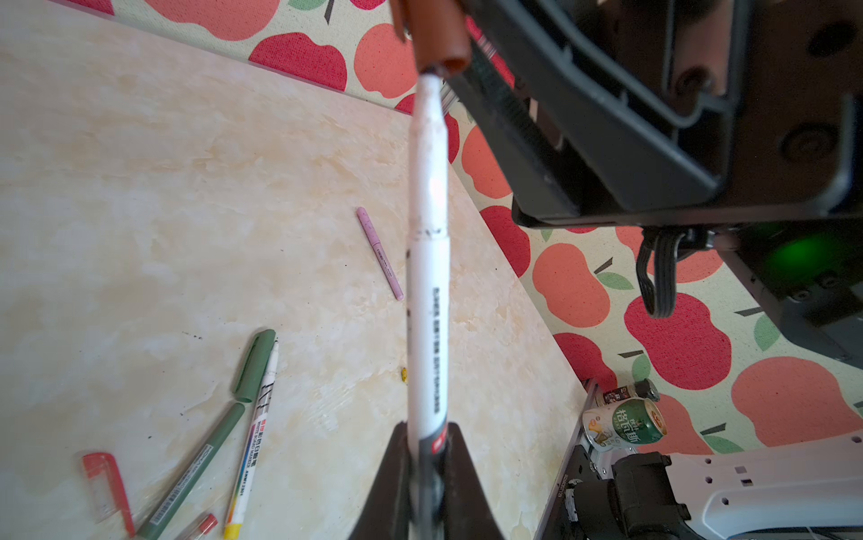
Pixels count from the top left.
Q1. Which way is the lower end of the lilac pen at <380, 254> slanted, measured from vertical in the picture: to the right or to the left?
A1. To the right.

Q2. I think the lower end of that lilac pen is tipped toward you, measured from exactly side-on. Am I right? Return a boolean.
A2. True

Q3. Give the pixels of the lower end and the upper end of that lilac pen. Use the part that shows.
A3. <401, 300> and <358, 206>

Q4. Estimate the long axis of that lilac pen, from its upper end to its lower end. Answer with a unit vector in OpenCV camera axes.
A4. x=0.46, y=0.87, z=-0.19

